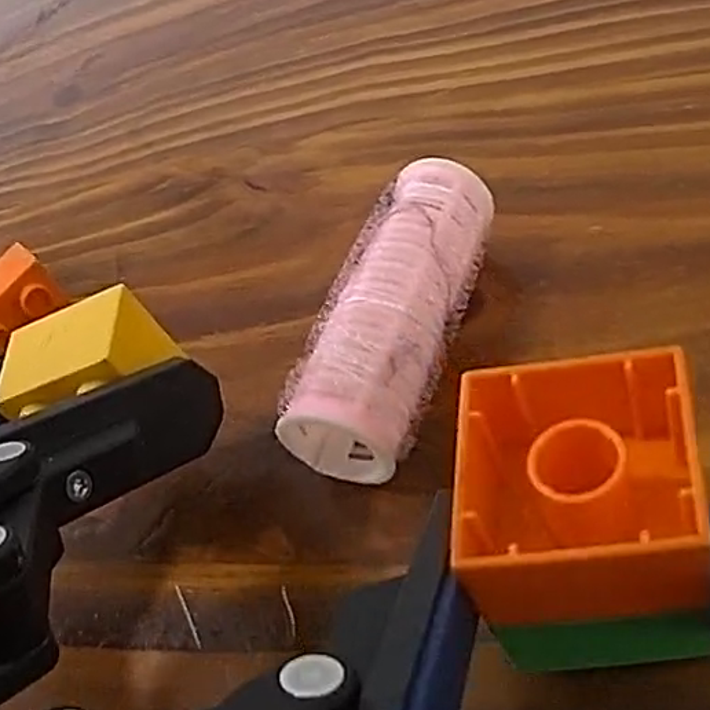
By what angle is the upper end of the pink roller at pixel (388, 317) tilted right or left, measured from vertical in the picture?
23° right
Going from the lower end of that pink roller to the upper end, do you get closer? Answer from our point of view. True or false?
False
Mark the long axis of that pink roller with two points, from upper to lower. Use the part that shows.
(456, 162) and (324, 474)
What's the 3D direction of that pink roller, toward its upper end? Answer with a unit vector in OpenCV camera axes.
x=0.35, y=-0.80, z=0.48
